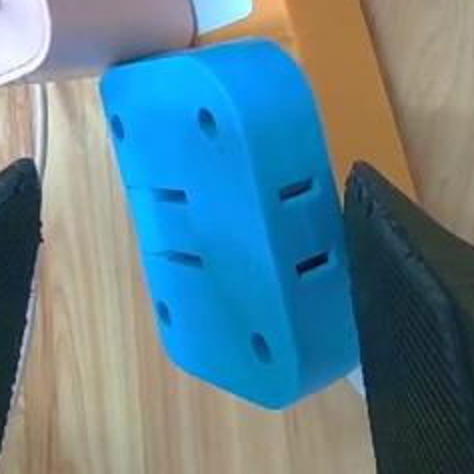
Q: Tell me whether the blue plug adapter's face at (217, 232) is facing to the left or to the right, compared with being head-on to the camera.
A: to the left
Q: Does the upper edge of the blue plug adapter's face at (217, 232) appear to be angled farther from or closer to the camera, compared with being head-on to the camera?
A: closer to the camera
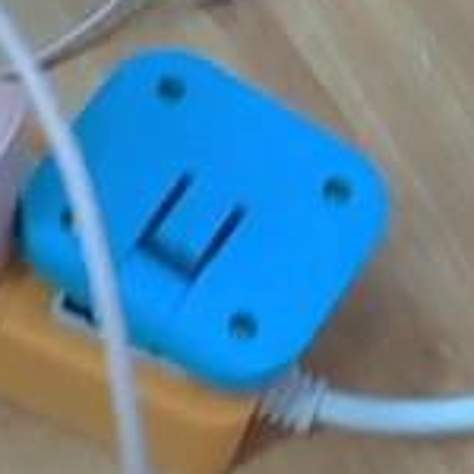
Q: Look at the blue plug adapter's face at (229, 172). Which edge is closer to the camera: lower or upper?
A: the lower edge
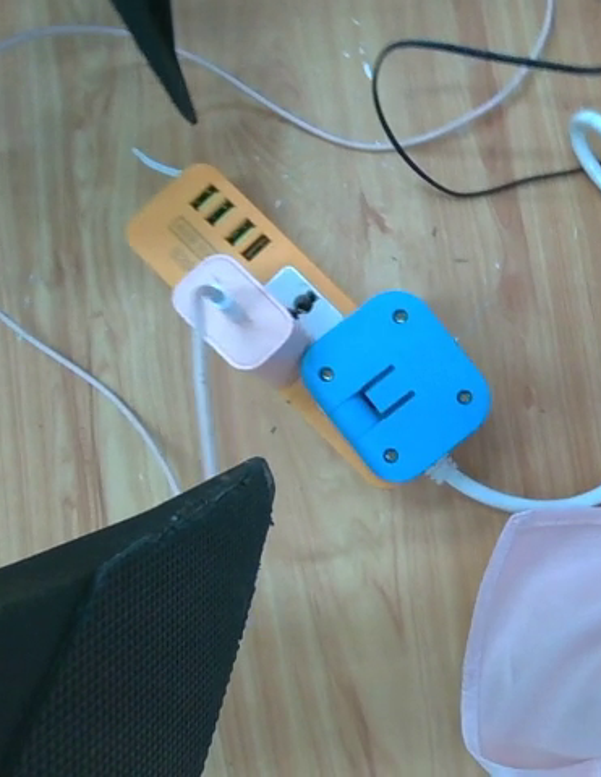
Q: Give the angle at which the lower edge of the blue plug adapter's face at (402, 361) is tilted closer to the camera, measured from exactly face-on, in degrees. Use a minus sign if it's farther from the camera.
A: 5
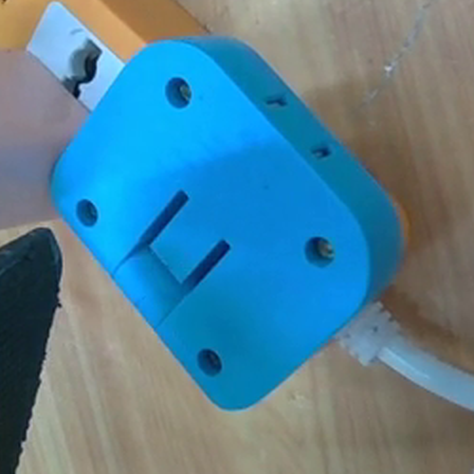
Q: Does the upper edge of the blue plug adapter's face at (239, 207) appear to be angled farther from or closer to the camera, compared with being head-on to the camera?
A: closer to the camera
